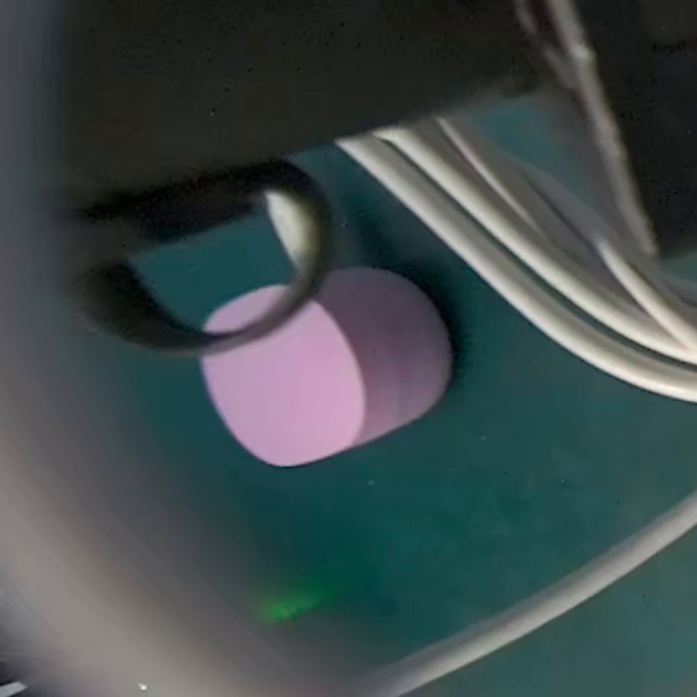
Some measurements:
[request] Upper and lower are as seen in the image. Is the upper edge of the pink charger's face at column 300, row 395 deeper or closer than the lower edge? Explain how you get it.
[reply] Normal (right, down, forward): x=-0.83, y=0.18, z=-0.53
Result: closer
